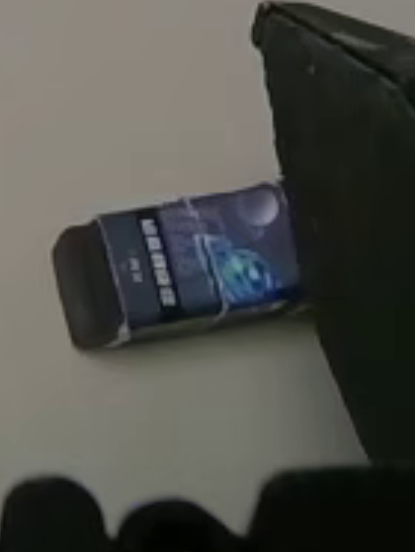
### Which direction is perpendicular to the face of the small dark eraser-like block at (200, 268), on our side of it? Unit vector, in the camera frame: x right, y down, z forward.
[0.34, -0.14, -0.93]

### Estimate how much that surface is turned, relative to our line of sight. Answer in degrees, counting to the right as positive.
20

